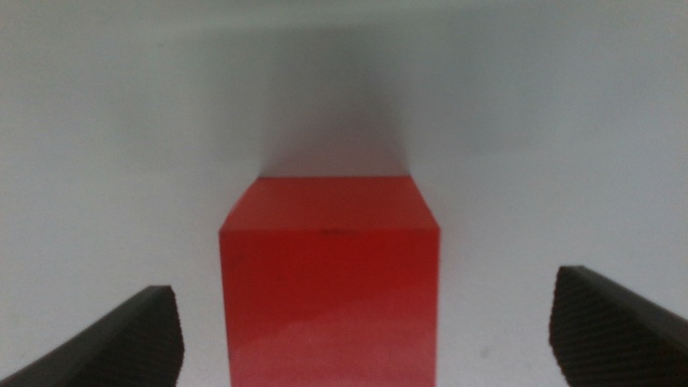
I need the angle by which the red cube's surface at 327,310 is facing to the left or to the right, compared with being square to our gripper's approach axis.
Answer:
Right by 1°
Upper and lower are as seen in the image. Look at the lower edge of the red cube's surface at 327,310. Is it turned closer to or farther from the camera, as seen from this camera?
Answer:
Farther
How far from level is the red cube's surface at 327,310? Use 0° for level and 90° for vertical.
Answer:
2°
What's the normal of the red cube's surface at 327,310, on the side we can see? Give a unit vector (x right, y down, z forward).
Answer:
x=0.02, y=0.25, z=-0.97
